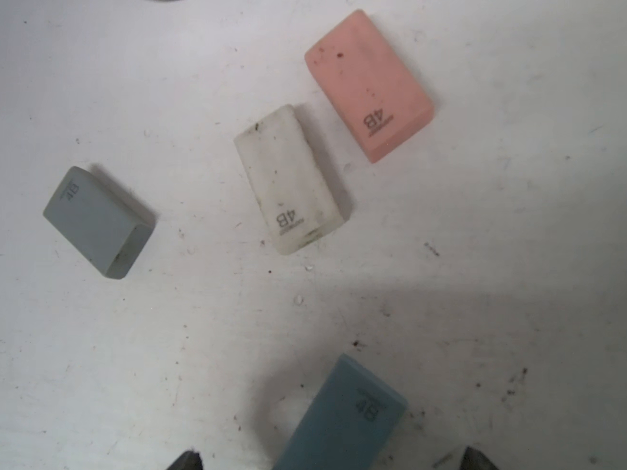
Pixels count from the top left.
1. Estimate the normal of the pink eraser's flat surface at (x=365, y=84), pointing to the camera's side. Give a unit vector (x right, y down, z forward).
[-0.29, -0.23, -0.93]
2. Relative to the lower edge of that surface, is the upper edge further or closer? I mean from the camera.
Further.
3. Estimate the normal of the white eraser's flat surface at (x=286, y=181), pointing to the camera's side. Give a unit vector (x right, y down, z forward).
[-0.27, -0.24, -0.93]
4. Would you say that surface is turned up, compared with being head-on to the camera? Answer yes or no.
Yes.
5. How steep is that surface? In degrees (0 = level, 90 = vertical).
0°.
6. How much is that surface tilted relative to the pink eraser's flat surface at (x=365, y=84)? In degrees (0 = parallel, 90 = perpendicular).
1°.
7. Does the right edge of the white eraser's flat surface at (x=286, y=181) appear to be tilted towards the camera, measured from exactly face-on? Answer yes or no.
Yes.
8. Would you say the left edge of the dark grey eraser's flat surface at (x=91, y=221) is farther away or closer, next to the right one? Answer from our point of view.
Farther away.
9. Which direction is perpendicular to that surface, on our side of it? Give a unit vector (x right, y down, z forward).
[-0.28, -0.23, -0.93]
